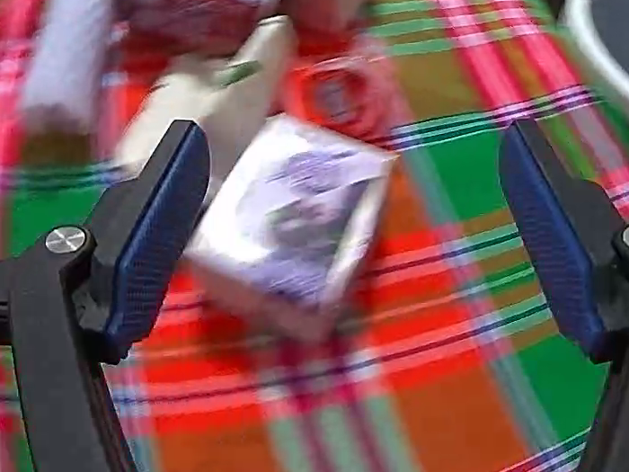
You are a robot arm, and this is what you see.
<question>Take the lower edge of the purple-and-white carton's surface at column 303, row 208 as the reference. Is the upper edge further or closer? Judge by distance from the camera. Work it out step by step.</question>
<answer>Normal (right, down, forward): x=0.10, y=-0.43, z=-0.90
Result: Further.</answer>
